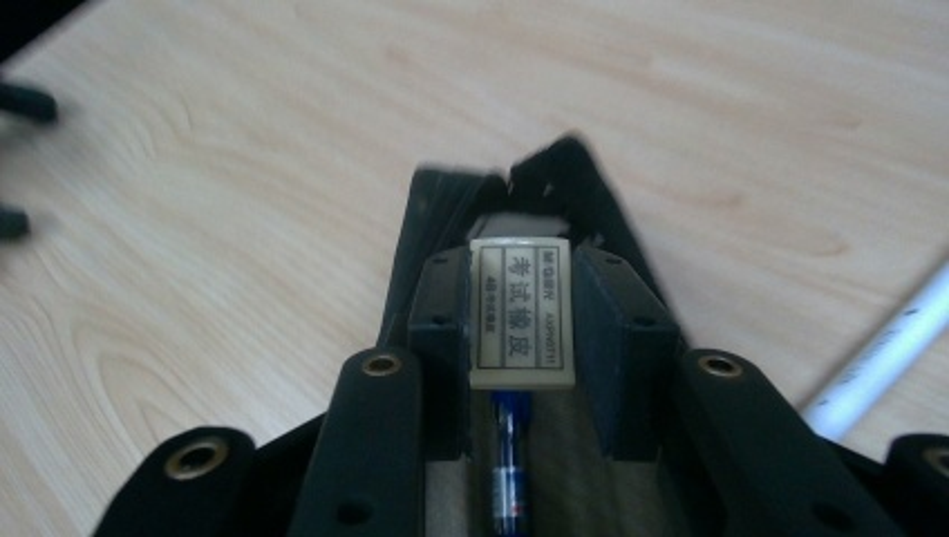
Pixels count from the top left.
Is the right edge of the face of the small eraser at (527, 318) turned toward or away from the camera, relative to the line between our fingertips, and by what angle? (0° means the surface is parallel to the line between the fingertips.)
1° away.
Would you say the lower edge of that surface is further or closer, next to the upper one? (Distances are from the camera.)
Closer.
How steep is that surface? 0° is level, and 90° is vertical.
12°.
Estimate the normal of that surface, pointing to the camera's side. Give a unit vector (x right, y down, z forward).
(0.02, -0.40, -0.91)
